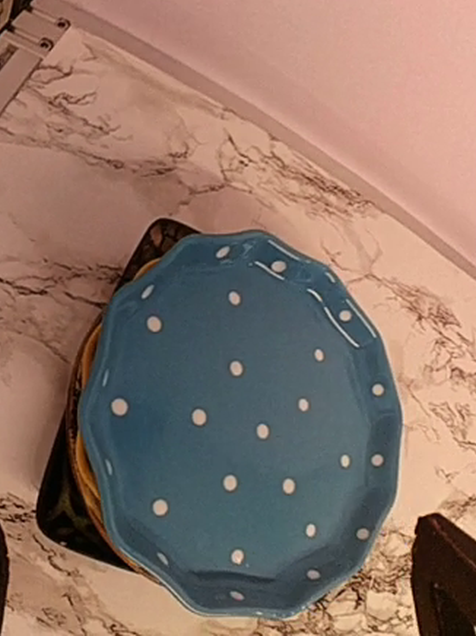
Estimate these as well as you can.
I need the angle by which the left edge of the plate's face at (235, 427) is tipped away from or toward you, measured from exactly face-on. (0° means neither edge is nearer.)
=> 34° toward
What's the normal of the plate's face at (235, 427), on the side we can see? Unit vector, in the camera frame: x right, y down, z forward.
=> x=0.57, y=-0.26, z=-0.78
